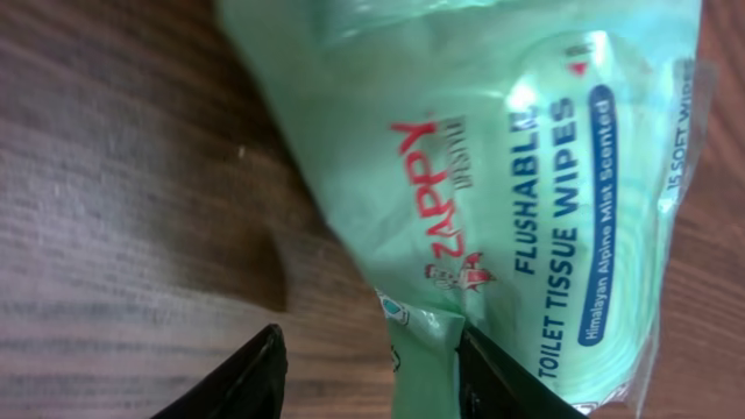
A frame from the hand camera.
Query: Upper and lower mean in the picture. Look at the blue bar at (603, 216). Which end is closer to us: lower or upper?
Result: upper
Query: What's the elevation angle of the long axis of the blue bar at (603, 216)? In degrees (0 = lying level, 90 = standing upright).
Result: 15 deg
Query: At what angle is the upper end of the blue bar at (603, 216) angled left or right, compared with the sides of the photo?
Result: right by 2 deg
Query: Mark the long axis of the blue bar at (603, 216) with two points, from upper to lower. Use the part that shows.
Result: (608, 85) and (598, 348)
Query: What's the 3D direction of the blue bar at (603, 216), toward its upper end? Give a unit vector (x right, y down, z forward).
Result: x=-0.13, y=-0.95, z=-0.28
